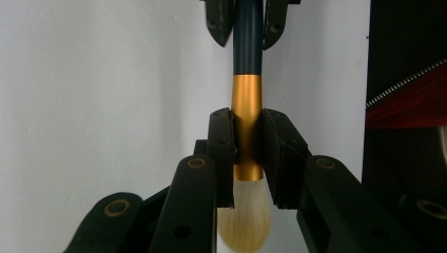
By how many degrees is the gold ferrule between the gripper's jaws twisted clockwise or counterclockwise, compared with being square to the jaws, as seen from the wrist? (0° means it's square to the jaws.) 2 degrees CCW
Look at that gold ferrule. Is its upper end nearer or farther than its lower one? Nearer
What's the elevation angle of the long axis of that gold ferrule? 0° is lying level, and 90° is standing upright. 3 degrees
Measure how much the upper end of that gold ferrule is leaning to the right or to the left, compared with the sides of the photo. 1 degree left
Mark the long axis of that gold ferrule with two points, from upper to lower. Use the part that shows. (246, 74) and (249, 180)
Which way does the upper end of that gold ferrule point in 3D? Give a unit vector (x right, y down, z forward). x=-0.04, y=-0.98, z=-0.19
